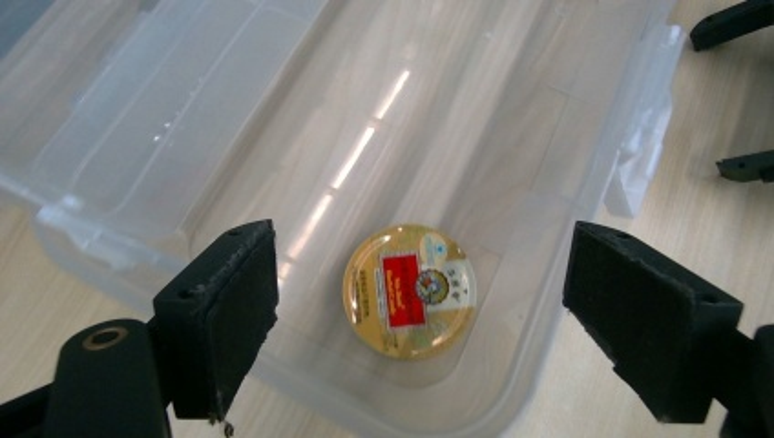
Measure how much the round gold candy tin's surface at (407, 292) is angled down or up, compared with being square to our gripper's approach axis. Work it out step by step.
Normal (right, down, forward): (-0.01, -0.26, -0.97)
Fingers: (0.00, -0.30, 0.95)
Result: up by 33°
